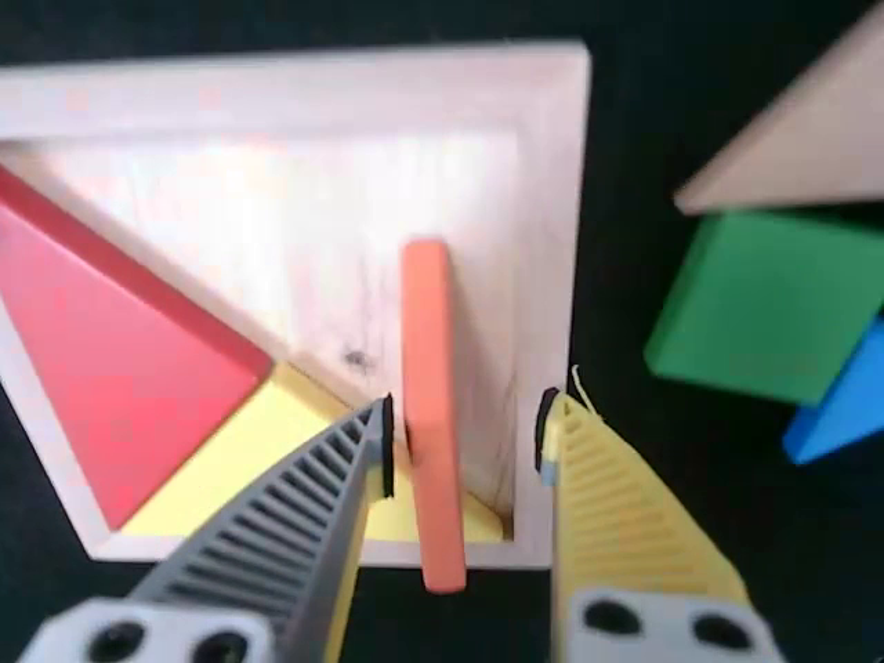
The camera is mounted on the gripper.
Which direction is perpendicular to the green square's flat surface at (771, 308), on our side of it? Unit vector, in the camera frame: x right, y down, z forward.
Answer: (-0.09, 0.44, -0.89)
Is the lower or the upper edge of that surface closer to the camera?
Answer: Upper.
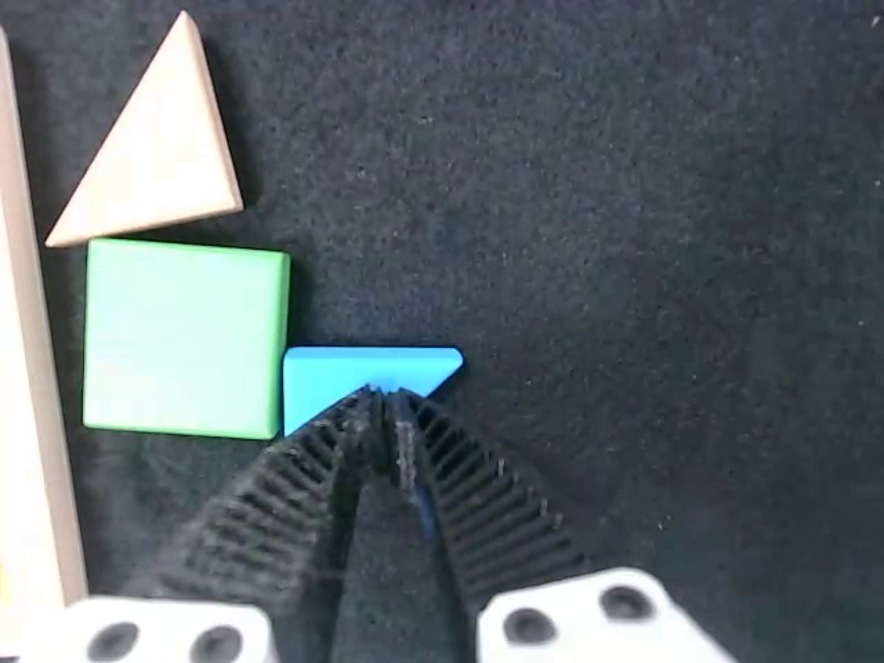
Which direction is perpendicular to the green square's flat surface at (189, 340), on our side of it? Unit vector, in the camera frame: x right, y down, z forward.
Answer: (0.02, 0.09, -1.00)
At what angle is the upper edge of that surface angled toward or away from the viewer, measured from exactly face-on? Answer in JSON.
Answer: {"direction": "toward", "degrees": 6}
